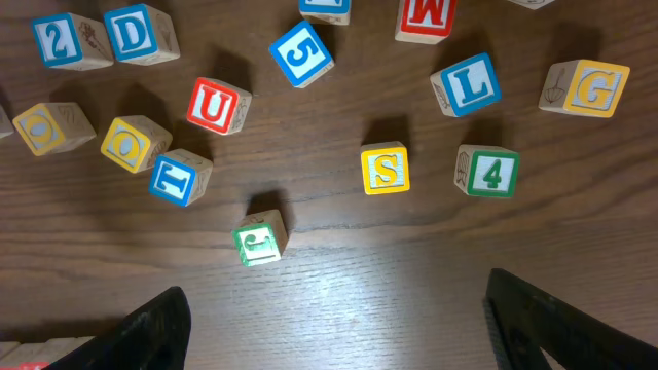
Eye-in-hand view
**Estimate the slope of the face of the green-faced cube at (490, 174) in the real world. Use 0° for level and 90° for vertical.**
1°

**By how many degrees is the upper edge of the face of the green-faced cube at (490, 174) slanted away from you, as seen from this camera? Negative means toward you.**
-12

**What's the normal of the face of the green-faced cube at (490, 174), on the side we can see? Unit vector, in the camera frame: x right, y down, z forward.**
x=-0.08, y=0.23, z=-0.97

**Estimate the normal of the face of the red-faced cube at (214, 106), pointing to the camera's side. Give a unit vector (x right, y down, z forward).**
x=-0.07, y=0.24, z=-0.97

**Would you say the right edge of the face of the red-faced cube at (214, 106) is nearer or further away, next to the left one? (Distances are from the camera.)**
nearer

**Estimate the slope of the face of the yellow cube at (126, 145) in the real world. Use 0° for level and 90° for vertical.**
0°

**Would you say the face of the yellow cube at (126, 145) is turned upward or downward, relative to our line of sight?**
downward

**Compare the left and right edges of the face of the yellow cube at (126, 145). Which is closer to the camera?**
the right edge

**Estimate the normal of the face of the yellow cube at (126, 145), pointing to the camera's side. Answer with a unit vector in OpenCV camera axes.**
x=-0.07, y=0.25, z=-0.97

